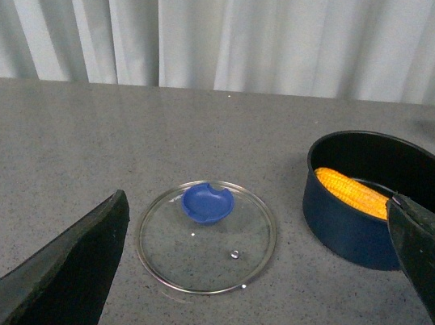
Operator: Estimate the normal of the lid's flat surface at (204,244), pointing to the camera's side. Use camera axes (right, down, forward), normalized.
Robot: [0.01, -0.80, -0.60]
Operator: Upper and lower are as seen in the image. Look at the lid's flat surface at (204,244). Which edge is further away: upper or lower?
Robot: the upper edge
